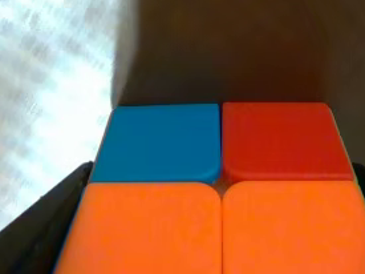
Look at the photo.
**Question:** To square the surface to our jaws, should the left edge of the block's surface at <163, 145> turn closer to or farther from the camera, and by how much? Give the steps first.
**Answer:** Normal (right, down, forward): (-0.06, -0.75, -0.66)
Line between the fingertips: (1.00, 0.02, -0.07)
Result: turn it closer to the camera by 1 deg

